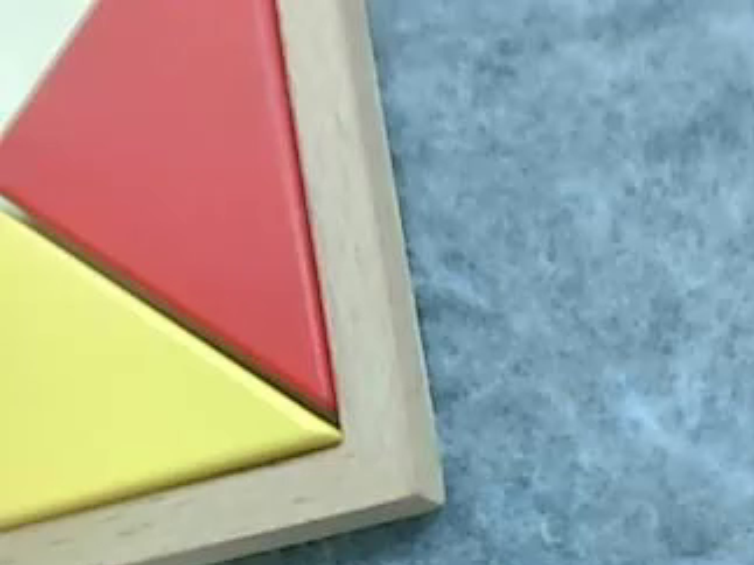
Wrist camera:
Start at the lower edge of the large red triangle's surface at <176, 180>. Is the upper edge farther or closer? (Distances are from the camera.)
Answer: Farther.
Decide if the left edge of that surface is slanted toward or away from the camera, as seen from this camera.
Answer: Away.
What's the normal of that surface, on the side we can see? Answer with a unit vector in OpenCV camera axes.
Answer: [-0.44, -0.37, -0.82]
